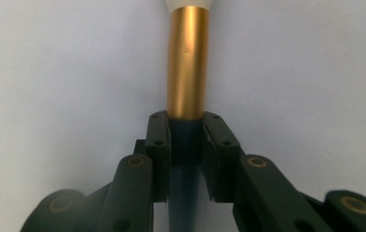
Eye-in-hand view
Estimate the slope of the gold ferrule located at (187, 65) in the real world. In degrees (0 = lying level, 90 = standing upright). 3 degrees
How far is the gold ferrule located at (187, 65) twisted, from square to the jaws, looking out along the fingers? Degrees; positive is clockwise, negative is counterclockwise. 3
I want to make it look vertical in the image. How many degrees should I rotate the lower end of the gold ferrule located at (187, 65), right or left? Turn it right by 5 degrees
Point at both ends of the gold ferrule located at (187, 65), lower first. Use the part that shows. (182, 119) and (191, 6)
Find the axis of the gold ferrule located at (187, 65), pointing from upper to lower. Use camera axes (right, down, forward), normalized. [-0.08, 0.98, 0.15]
